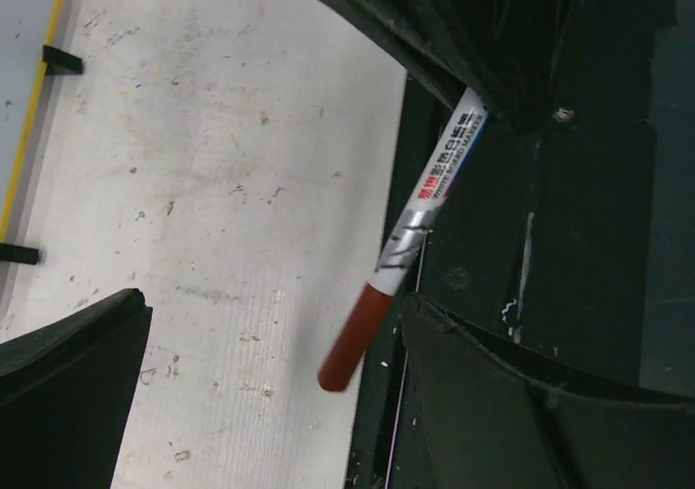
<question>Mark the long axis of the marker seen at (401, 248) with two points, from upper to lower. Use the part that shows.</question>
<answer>(478, 92) and (329, 392)</answer>
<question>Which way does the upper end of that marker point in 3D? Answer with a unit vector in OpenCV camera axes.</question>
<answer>x=0.42, y=-0.90, z=-0.12</answer>
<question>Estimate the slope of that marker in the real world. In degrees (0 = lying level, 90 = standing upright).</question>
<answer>15 degrees</answer>
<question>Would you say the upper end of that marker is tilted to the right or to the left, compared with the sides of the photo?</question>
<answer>right</answer>
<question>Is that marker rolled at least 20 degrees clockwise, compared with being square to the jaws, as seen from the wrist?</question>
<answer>yes</answer>
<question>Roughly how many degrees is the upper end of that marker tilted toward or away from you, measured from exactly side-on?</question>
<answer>5 degrees toward</answer>
